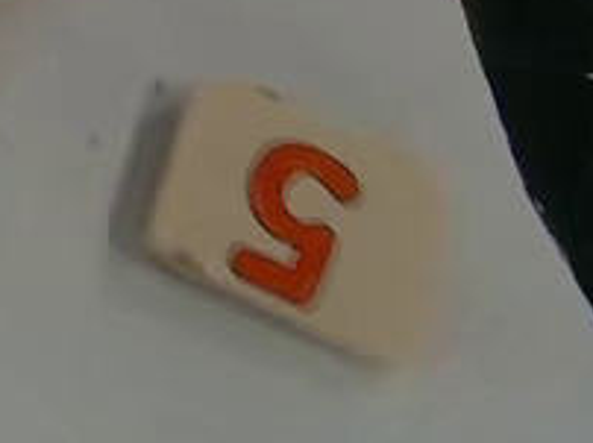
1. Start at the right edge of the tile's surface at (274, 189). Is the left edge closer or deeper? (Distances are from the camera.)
Closer.
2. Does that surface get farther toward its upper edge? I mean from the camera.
Yes.
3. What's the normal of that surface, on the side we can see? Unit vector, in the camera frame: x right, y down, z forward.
x=0.41, y=-0.25, z=-0.88
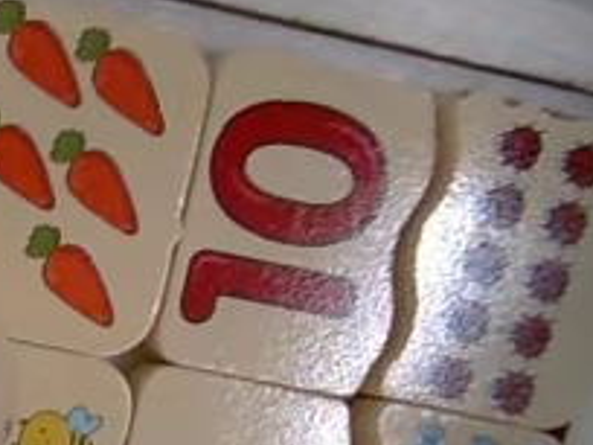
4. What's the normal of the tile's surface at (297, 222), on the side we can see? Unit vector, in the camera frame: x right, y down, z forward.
x=0.53, y=-0.01, z=-0.85
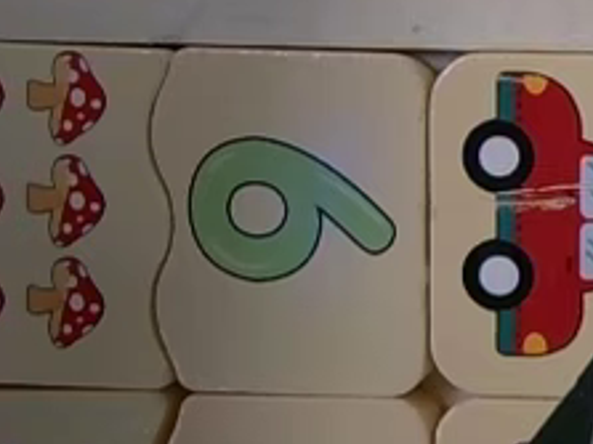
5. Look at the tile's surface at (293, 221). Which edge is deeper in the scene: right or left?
Left.
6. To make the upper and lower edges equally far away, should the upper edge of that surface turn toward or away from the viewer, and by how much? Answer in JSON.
{"turn": "away", "degrees": 6}
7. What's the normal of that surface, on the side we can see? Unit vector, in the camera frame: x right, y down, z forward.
x=-0.40, y=0.09, z=-0.91
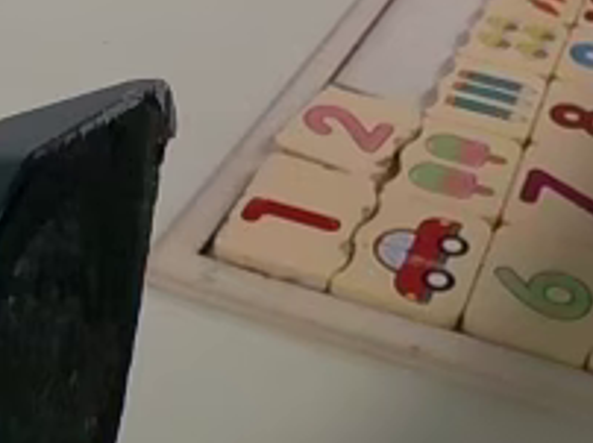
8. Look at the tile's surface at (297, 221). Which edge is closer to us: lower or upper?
Lower.
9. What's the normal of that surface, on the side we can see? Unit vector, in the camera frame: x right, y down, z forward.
x=0.03, y=-0.78, z=-0.63
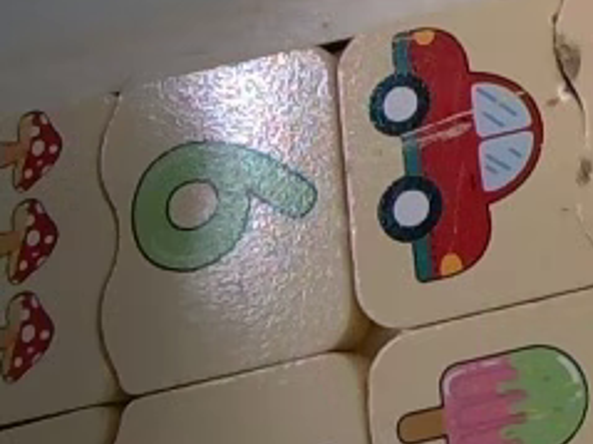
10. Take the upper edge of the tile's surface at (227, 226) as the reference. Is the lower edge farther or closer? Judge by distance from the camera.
Closer.
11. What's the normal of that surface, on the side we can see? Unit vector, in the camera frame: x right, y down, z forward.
x=-0.50, y=-0.17, z=-0.85
